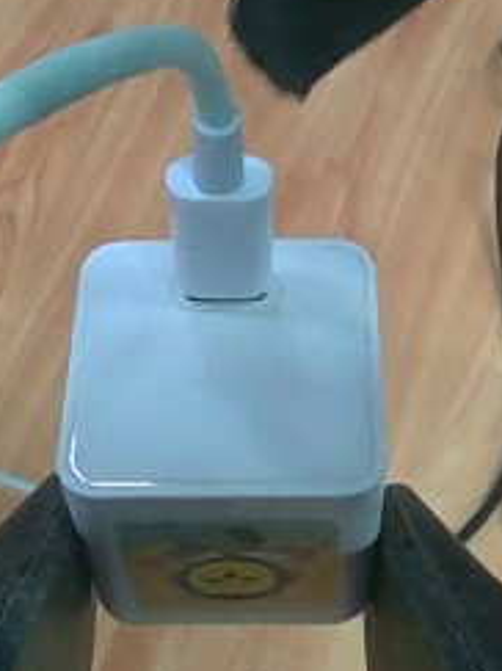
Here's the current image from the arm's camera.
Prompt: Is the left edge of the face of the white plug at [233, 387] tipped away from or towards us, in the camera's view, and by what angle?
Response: 1° away.

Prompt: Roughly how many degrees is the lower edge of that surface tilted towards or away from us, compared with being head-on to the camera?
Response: 32° towards.

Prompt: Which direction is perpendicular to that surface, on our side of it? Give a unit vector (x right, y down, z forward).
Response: x=0.00, y=-0.57, z=-0.82

